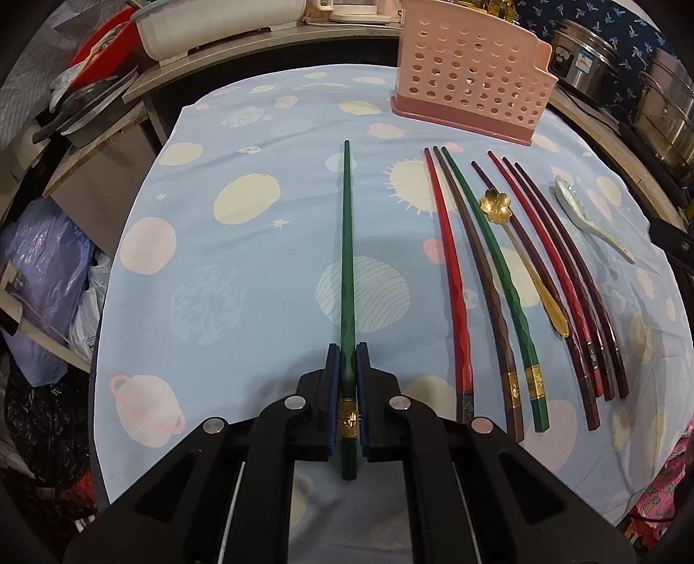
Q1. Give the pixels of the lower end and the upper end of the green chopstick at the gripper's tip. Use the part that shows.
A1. <348, 480> and <347, 140>

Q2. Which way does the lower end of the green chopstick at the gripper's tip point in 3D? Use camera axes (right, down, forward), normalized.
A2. [0.00, 0.86, -0.50]

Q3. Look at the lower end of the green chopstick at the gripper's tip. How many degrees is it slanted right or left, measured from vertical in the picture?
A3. 0°

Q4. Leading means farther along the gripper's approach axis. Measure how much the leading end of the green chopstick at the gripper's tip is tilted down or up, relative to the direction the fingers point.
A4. up by 44°

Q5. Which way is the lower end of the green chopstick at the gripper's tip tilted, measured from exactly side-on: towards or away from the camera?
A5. towards

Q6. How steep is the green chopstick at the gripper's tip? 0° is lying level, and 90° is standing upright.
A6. 1°

